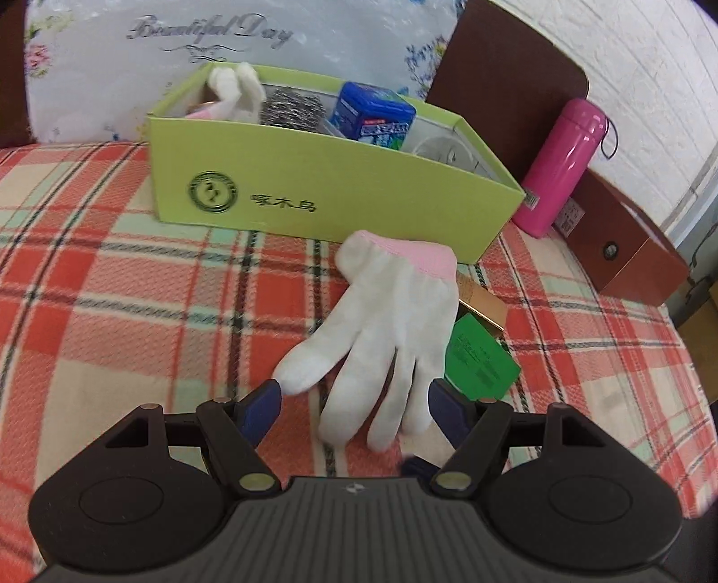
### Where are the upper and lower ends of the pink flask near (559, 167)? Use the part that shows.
(589, 101) and (524, 231)

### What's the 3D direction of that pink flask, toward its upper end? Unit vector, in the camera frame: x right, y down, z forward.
(0.34, -0.78, -0.52)

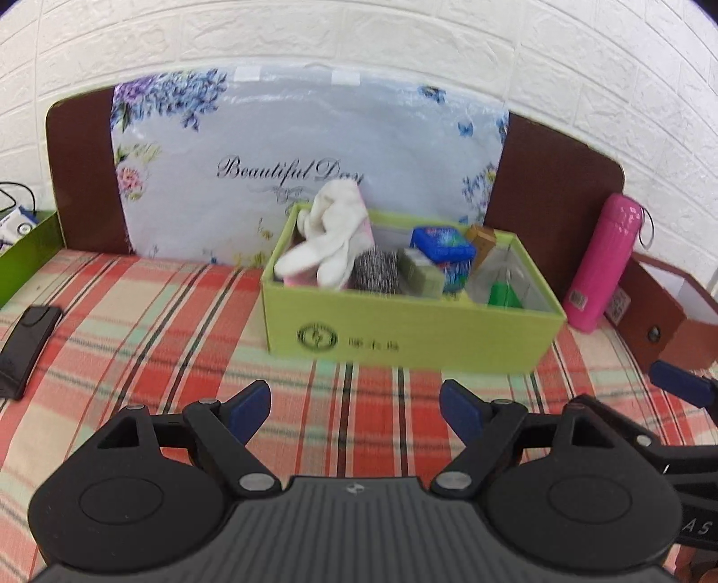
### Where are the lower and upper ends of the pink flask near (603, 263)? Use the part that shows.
(572, 326) and (628, 197)

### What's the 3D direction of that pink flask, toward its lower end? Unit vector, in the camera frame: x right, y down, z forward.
(-0.25, 0.87, 0.42)

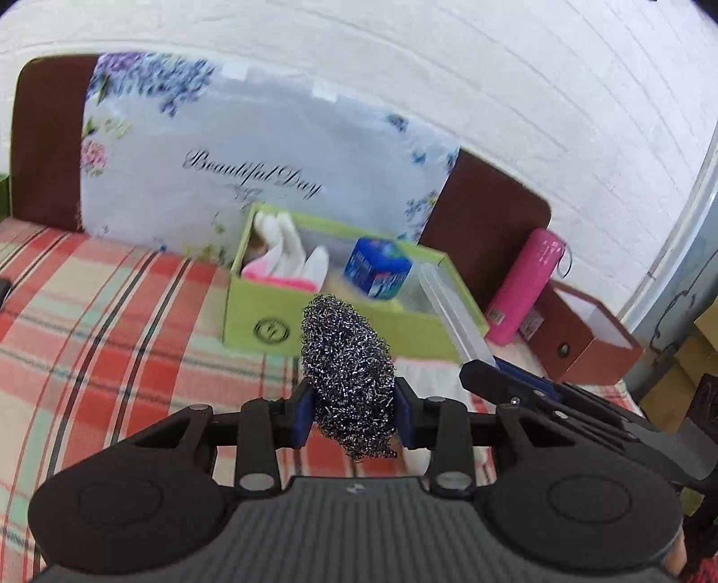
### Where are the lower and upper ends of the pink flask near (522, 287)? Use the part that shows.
(490, 340) and (552, 232)

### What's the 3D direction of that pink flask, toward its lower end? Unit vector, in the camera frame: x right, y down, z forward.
(-0.42, 0.85, 0.32)

